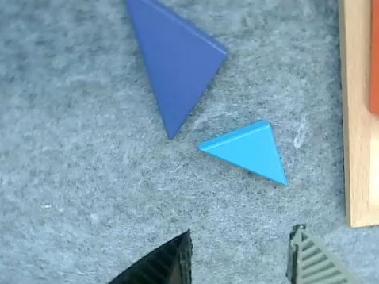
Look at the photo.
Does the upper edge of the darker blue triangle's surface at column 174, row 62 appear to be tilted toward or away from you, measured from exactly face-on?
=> Toward.
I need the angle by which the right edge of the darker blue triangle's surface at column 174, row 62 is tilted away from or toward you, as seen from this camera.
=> 3 degrees toward.
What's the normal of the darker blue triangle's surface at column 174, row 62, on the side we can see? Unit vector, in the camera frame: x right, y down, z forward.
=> (-0.02, 0.46, -0.89)
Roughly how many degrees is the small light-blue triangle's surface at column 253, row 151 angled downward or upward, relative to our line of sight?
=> 26 degrees down.
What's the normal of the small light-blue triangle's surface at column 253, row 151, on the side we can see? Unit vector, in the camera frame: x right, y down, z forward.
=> (-0.03, 0.42, -0.91)
